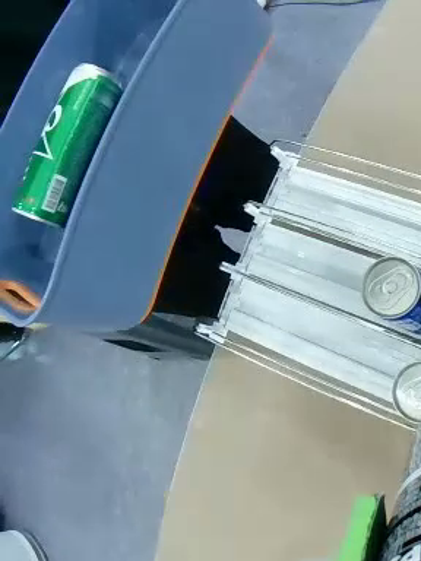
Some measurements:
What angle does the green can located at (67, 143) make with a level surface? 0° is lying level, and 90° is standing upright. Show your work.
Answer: Ends: upper (103, 69); lower (38, 220)
Axis, lower to upper (right, down, forward): [0.33, -0.94, -0.02]
Up: [-0.58, -0.19, -0.79]
Result: 1 degree
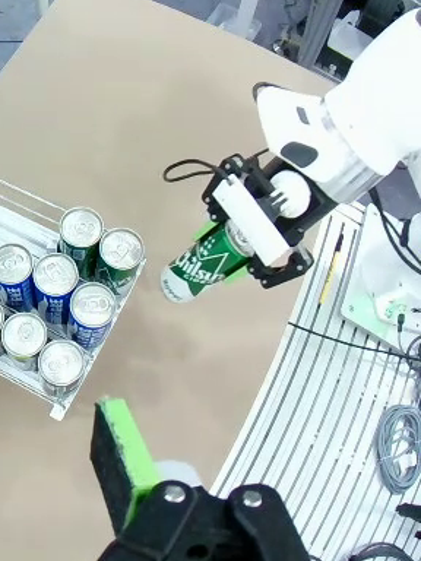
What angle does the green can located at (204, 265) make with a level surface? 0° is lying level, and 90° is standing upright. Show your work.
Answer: Ends: right (243, 235); left (165, 294)
Axis, left to right (right, down, forward): [0.63, -0.43, -0.65]
Up: [0.27, -0.32, -0.91]
Result: 64 degrees
